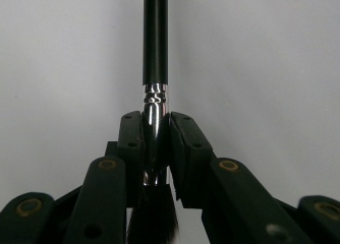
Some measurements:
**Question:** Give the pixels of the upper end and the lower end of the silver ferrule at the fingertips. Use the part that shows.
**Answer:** (155, 83) and (154, 185)

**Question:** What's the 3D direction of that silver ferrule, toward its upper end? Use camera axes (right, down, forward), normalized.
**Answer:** [0.01, -1.00, 0.07]

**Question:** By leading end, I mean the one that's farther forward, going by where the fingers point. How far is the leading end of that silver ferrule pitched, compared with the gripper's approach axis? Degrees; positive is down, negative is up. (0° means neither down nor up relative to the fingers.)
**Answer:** -68

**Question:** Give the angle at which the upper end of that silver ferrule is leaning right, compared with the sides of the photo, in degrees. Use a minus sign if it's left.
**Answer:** 1

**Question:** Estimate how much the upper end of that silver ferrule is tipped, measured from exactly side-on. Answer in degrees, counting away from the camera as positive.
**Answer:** 1

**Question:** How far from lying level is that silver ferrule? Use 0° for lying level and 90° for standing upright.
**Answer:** 4°.

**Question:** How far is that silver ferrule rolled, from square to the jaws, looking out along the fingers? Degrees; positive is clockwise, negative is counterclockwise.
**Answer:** 1

